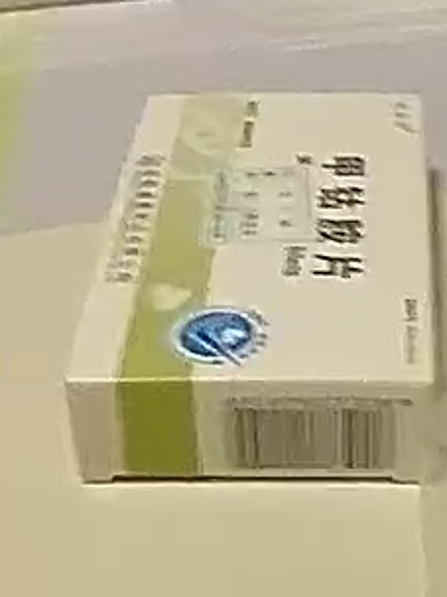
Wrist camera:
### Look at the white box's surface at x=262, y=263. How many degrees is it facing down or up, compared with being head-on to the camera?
56° up

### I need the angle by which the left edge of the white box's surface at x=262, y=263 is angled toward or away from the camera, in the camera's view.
3° away

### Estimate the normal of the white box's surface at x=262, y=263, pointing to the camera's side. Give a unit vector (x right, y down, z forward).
x=-0.05, y=-0.82, z=-0.57

